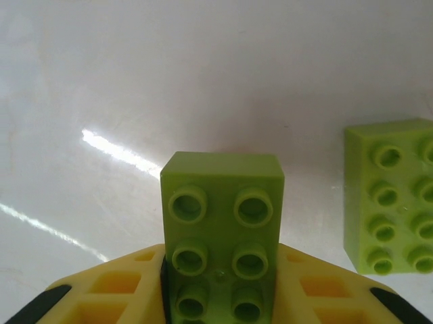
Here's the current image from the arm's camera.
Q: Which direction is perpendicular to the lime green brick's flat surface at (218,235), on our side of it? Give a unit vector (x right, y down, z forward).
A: [-0.07, 0.24, -0.97]
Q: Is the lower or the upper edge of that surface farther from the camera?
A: lower
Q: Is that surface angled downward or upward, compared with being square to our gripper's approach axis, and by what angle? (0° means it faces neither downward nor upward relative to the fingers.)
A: up by 13°
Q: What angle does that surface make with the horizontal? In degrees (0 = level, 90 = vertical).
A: 5°
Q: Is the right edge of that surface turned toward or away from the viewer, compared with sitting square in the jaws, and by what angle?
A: toward by 4°
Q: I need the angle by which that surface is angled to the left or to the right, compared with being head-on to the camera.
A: left by 4°
